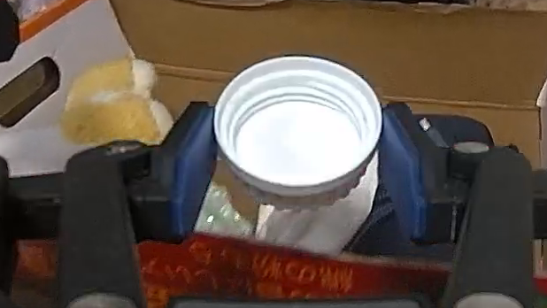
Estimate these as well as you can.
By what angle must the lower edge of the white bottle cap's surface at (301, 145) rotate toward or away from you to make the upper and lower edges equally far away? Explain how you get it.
Normal (right, down, forward): [0.00, -0.60, -0.80]
Result: turn it away from me by 38°
